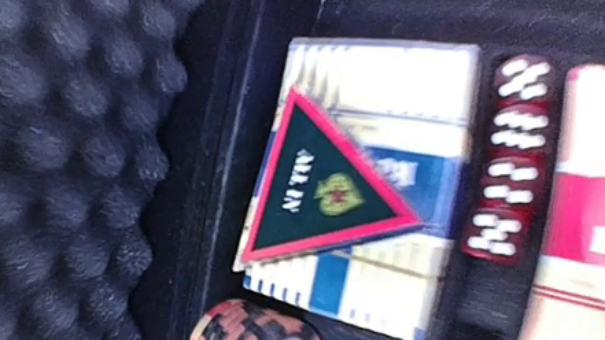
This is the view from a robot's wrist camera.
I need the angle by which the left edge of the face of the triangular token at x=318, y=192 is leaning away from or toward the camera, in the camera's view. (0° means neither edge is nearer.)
28 degrees away from the camera

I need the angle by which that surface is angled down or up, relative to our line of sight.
8 degrees up

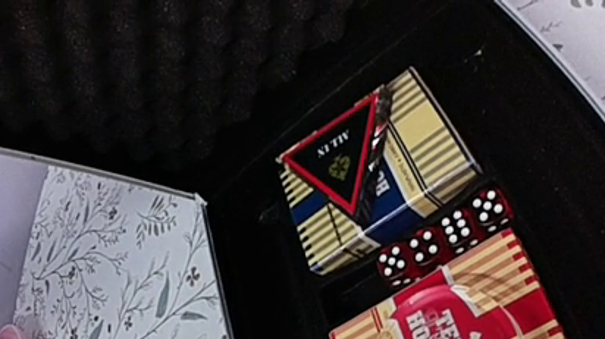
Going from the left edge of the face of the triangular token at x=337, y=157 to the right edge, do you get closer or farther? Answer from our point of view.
closer

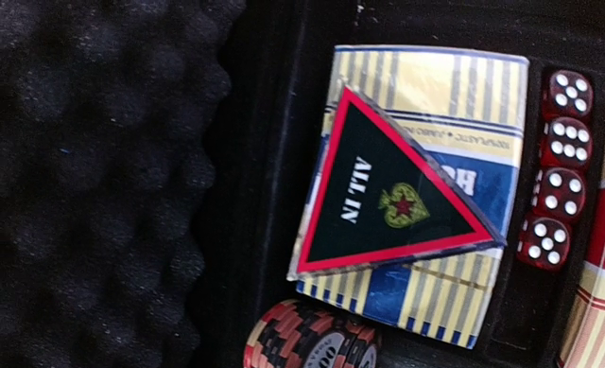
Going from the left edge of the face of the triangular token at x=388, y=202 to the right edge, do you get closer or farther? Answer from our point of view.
closer

